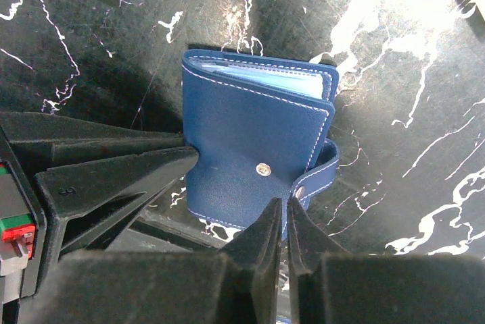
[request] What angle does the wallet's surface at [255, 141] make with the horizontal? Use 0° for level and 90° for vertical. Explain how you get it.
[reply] Normal (right, down, forward): x=-0.26, y=0.62, z=-0.74
Up: x=-0.11, y=0.62, z=-0.77
Result: 9 degrees.
